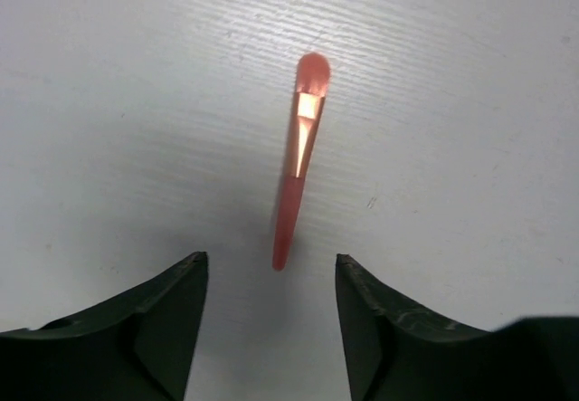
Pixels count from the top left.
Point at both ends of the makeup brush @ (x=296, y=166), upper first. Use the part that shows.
(x=317, y=53) and (x=278, y=270)
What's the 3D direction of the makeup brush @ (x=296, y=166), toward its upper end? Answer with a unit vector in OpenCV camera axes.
[0.17, -0.96, -0.20]
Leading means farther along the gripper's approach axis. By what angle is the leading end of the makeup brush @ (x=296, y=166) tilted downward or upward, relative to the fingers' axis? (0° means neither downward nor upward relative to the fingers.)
54° upward.
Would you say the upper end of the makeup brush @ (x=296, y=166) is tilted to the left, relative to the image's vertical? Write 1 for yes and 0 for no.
0
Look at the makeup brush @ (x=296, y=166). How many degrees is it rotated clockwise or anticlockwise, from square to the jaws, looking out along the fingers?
12° clockwise.
